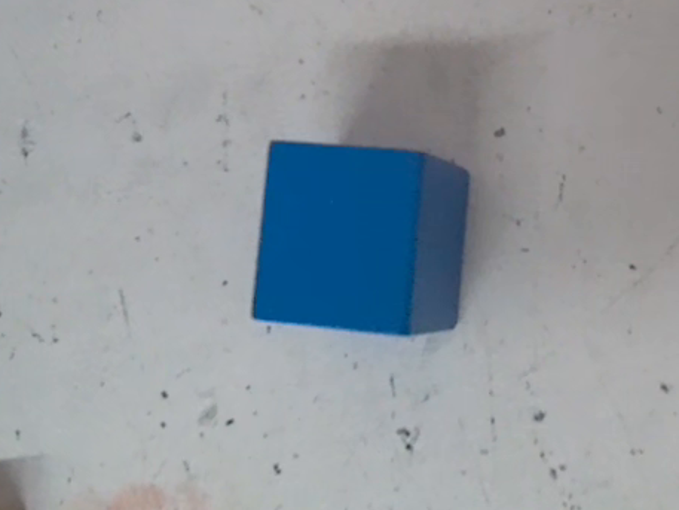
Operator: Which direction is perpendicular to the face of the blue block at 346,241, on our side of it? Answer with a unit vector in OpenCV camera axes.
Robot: x=-0.39, y=-0.03, z=-0.92
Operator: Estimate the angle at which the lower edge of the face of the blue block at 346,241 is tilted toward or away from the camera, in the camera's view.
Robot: 2 degrees toward
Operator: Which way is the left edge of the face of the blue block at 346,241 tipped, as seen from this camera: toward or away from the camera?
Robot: away
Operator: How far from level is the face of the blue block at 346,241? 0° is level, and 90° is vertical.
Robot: 1 degree
